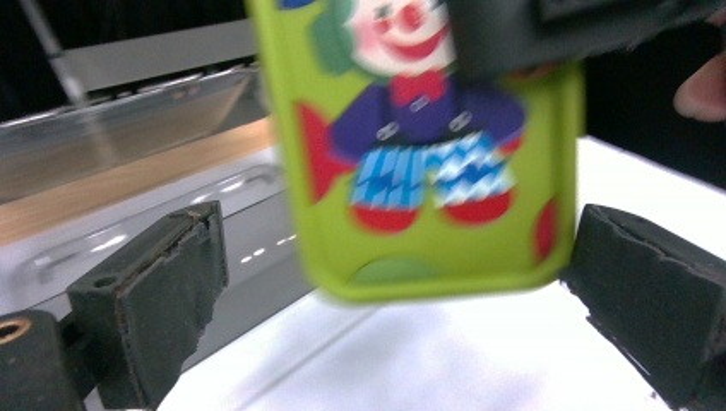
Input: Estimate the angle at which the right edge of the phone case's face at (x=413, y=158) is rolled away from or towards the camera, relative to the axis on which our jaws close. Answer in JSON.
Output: {"direction": "towards", "degrees": 5}
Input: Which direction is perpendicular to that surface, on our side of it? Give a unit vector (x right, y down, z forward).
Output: x=-0.09, y=0.22, z=-0.97
